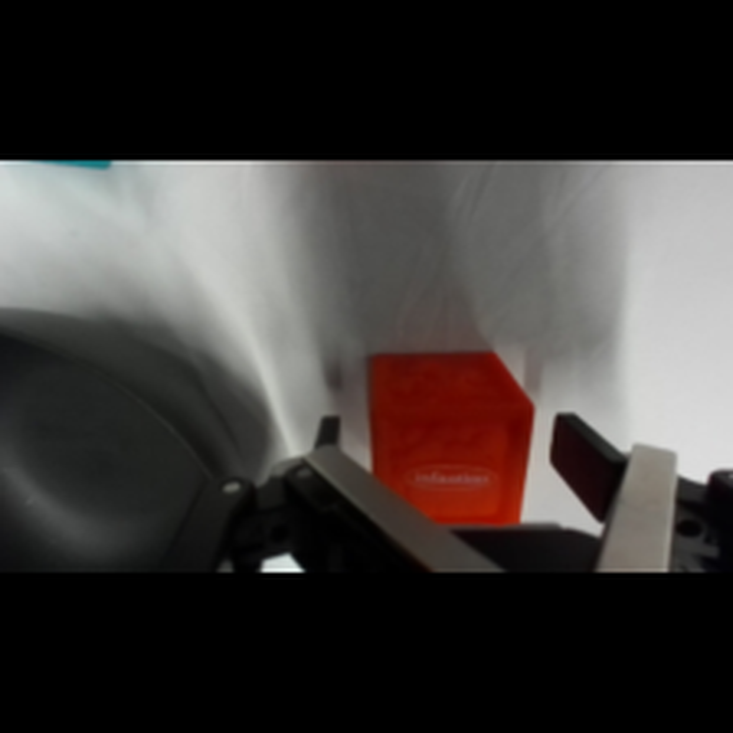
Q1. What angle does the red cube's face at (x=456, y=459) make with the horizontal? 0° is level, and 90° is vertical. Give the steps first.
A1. Normal (right, down, forward): [0.02, 0.33, -0.94]
Up: [-0.02, 0.34, -0.94]
Result: 2 degrees

